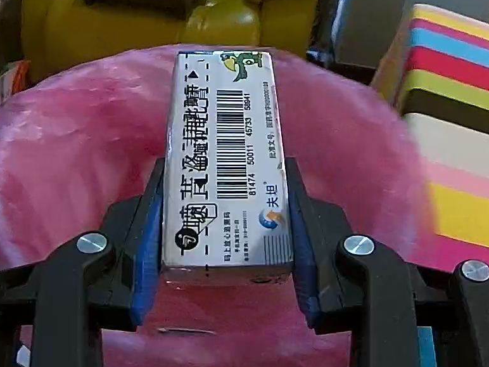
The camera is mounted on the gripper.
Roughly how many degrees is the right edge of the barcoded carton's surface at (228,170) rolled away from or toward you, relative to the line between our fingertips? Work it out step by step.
Normal (right, down, forward): [0.07, -0.42, -0.90]
Line between the fingertips: [1.00, 0.00, 0.05]
Result: Away by 1 deg.
